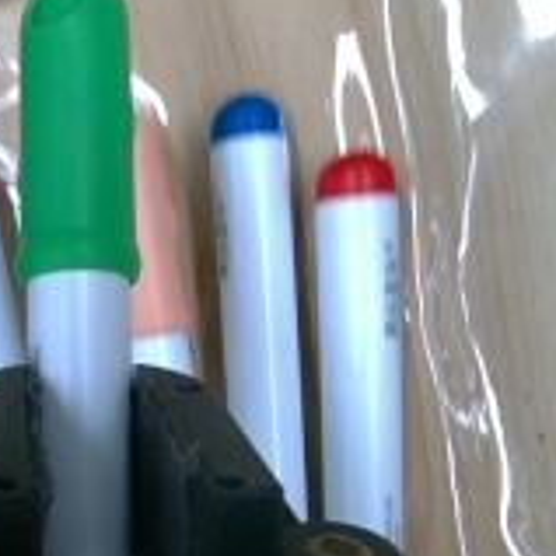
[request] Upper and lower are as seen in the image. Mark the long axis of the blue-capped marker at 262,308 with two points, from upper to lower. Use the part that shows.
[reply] 240,95 and 282,516
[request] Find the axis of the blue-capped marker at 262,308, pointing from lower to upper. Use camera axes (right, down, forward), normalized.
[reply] [-0.11, -0.99, 0.11]
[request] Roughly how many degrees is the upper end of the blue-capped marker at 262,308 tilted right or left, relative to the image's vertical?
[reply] left by 6°
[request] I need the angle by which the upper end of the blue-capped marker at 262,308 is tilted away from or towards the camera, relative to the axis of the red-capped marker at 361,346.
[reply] 0°
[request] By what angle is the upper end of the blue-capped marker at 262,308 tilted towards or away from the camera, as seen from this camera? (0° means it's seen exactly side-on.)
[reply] away by 4°
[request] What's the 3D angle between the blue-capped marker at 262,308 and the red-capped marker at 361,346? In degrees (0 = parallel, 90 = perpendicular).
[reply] 5°
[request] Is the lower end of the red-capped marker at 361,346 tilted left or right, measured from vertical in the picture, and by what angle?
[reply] 0°
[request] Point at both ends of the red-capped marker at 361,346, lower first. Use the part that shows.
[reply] 361,541 and 359,149
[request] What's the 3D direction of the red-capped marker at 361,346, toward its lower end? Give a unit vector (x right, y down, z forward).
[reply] [0.03, 0.99, -0.10]
